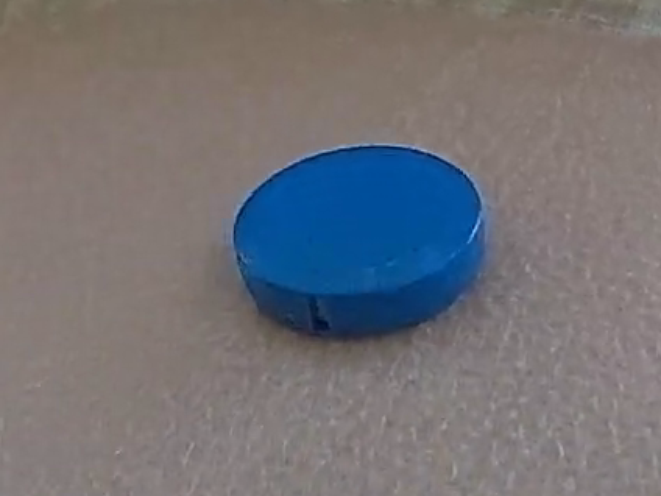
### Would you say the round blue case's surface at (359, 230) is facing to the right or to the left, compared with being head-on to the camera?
To the left

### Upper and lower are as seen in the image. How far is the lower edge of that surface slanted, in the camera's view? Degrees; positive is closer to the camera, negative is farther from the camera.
50

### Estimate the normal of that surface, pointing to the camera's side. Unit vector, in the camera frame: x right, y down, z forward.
(-0.15, -0.75, -0.64)

